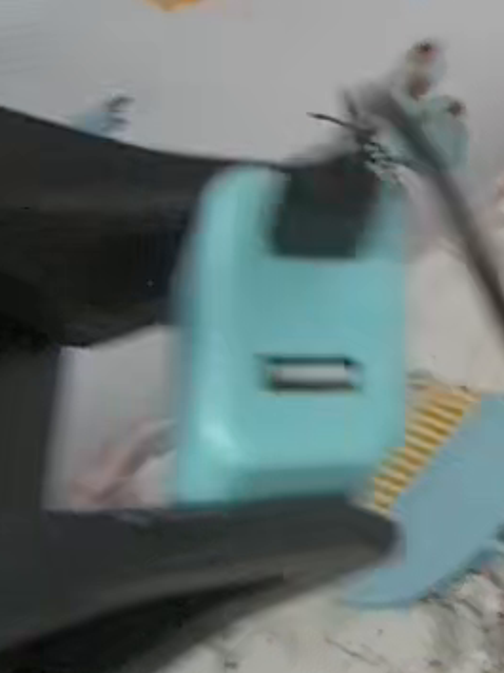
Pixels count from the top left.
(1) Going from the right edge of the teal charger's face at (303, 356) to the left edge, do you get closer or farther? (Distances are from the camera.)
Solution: Closer
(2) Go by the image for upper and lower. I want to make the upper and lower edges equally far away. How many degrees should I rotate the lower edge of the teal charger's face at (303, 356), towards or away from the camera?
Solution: Turn it 11 degrees away from the camera
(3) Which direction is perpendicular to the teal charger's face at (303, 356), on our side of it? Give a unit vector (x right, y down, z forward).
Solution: x=0.13, y=-0.19, z=-0.97
